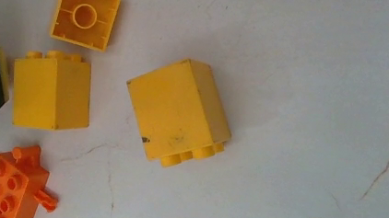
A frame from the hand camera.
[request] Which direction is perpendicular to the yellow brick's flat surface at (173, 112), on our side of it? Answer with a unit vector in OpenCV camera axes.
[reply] [-0.32, 0.01, -0.95]
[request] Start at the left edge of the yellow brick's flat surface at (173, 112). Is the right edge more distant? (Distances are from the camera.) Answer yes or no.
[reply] no
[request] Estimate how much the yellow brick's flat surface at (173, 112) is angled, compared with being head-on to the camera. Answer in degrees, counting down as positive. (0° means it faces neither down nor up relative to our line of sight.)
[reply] 1
